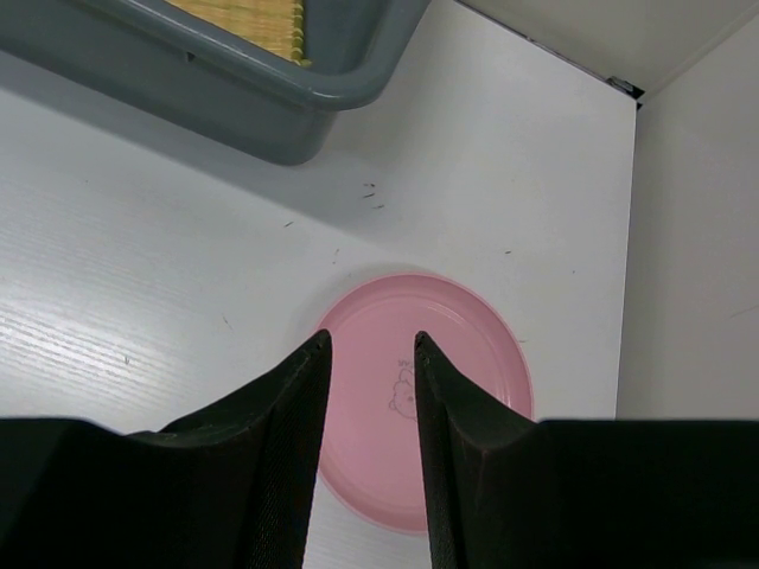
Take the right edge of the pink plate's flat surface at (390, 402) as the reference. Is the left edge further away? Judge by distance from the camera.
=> no
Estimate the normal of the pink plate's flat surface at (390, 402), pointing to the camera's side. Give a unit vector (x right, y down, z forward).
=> [0.27, -0.28, -0.92]
